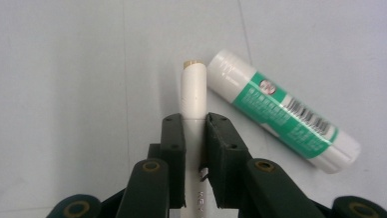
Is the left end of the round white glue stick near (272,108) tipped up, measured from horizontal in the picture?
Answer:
Yep.
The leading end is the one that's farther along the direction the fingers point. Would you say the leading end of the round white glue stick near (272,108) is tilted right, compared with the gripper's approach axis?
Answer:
Nope.
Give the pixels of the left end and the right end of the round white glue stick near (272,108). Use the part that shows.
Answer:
(209,62) and (350,165)
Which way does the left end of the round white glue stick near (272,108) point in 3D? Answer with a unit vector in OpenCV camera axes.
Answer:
x=-0.78, y=-0.61, z=0.13
